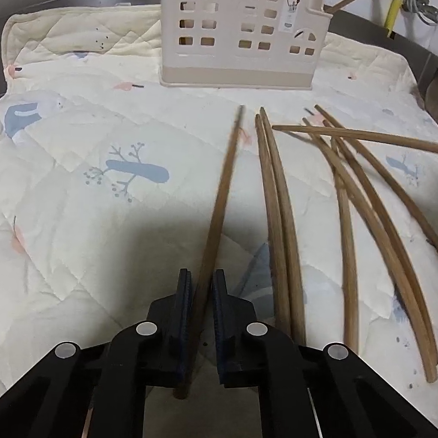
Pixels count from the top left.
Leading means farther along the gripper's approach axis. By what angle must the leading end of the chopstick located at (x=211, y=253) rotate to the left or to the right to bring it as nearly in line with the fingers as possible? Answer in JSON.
{"turn": "left", "degrees": 14}
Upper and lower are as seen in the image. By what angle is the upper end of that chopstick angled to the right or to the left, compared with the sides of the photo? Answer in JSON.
{"direction": "right", "degrees": 11}
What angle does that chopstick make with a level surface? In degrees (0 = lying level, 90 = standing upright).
1 deg
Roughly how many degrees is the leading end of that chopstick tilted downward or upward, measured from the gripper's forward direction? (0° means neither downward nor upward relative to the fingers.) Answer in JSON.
{"direction": "up", "degrees": 35}
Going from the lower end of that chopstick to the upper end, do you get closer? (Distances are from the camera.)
no
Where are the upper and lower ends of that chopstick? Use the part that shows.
(x=239, y=104) and (x=179, y=398)
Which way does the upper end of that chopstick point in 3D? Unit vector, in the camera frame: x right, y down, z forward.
x=0.15, y=-0.78, z=0.61
